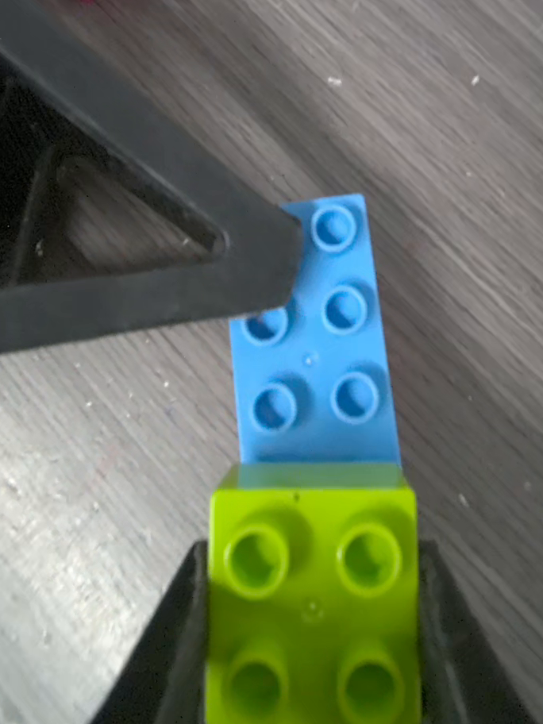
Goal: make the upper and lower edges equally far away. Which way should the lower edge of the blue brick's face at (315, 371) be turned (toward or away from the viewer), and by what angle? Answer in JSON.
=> {"turn": "away", "degrees": 1}
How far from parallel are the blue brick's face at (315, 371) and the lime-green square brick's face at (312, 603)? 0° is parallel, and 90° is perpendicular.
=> 2 deg
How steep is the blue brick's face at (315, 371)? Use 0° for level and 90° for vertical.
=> 1 deg
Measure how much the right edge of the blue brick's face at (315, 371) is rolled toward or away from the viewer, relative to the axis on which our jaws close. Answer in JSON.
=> {"direction": "toward", "degrees": 2}
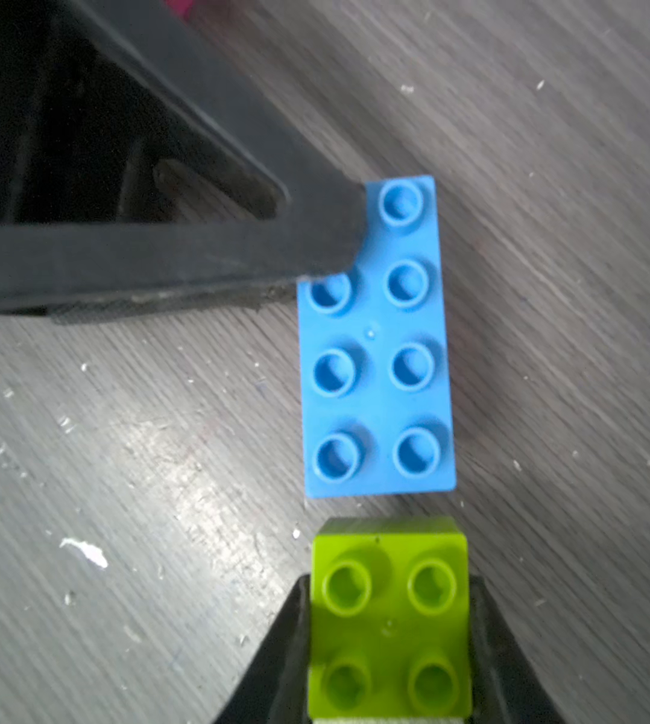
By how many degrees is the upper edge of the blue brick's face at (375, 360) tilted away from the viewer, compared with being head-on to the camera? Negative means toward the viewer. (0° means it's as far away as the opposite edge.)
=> 6
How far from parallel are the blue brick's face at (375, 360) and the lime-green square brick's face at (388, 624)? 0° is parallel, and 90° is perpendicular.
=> 7 deg
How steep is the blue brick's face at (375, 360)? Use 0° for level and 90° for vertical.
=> 1 deg
